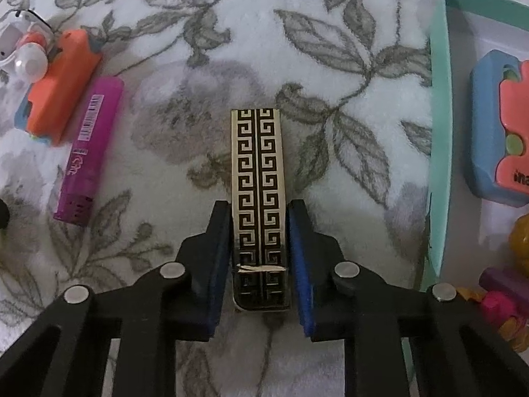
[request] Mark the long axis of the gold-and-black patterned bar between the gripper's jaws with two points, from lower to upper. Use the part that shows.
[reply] (261, 311) and (255, 107)
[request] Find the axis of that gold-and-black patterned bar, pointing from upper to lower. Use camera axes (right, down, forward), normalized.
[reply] x=0.03, y=0.97, z=-0.26
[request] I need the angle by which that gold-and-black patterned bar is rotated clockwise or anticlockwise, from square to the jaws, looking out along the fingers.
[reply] anticlockwise by 2°
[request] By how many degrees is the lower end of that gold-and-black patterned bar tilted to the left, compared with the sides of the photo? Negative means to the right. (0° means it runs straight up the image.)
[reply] -2
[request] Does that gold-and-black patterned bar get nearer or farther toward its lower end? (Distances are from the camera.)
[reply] nearer
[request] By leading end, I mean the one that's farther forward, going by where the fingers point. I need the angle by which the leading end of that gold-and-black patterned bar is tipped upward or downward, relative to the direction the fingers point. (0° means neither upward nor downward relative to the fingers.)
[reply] up by 47°
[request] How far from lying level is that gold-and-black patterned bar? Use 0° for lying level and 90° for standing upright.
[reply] 3°
